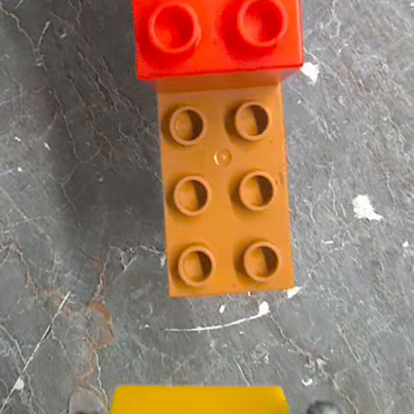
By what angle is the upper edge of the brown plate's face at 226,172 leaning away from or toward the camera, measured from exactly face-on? 9 deg toward.
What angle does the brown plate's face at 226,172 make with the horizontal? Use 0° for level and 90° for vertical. 10 deg.
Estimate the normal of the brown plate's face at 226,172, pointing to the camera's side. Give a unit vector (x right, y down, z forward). (-0.02, 0.21, -0.98)
